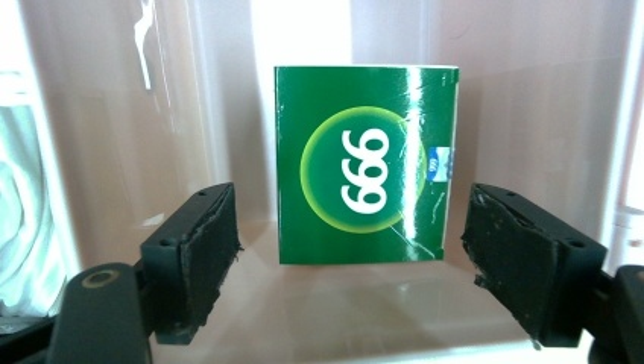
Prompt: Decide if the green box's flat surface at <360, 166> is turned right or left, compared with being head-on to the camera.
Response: Right

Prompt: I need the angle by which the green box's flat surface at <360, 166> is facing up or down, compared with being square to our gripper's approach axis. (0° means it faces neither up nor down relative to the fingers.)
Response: 5° up

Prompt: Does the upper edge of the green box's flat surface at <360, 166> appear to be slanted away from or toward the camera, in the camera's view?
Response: Toward

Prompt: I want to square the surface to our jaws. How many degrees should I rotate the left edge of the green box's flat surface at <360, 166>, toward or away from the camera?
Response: Turn it 4° away from the camera

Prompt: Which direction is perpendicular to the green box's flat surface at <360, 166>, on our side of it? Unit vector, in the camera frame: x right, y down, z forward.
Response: x=0.07, y=0.22, z=-0.97

